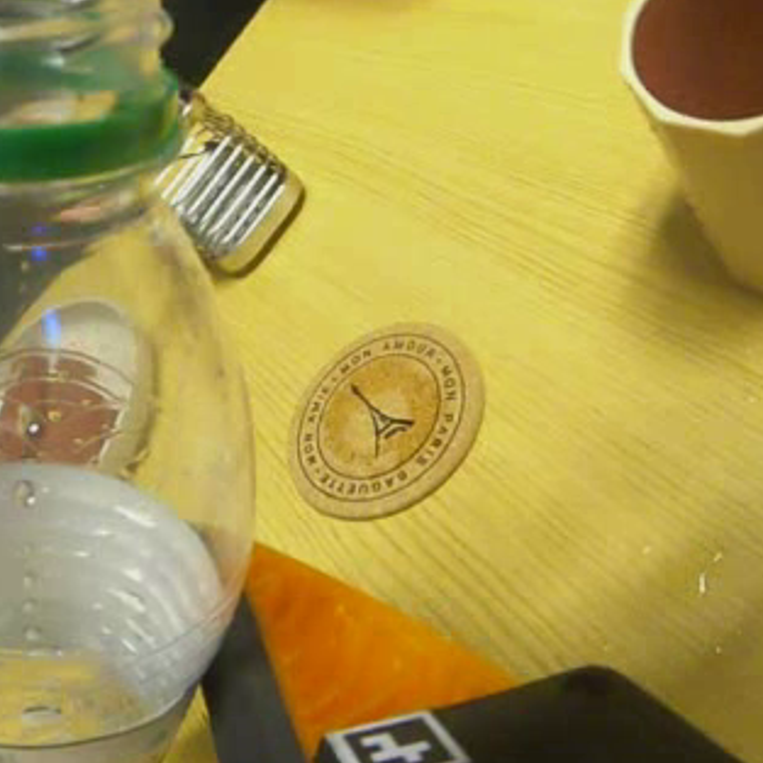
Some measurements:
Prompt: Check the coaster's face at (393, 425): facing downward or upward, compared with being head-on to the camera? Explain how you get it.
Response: Normal (right, down, forward): (-0.54, -0.44, -0.72)
Result: Up

